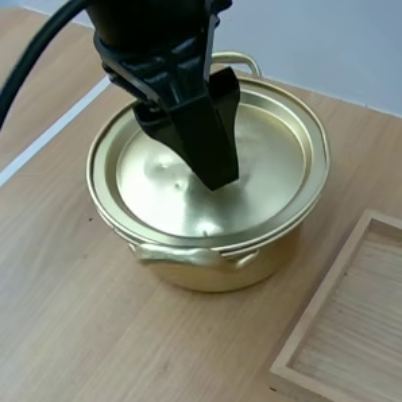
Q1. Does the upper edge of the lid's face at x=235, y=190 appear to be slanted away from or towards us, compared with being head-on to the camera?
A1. away

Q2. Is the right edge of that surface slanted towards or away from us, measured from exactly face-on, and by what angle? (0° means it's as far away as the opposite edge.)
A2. towards by 9 degrees

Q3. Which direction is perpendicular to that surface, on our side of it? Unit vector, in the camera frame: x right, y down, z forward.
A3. [-0.15, -0.70, -0.70]

